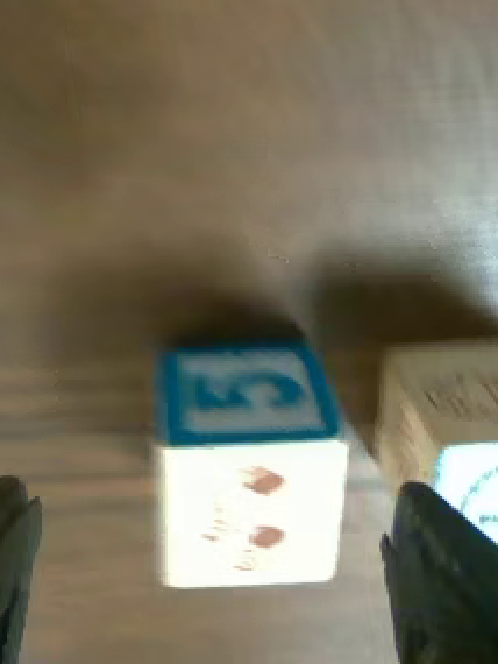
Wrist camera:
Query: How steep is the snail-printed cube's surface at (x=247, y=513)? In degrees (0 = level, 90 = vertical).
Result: 2°
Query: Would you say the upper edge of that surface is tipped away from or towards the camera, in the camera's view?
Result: towards
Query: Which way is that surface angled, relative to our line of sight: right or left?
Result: right
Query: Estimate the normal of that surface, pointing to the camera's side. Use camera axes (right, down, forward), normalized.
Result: [0.13, 0.48, -0.87]
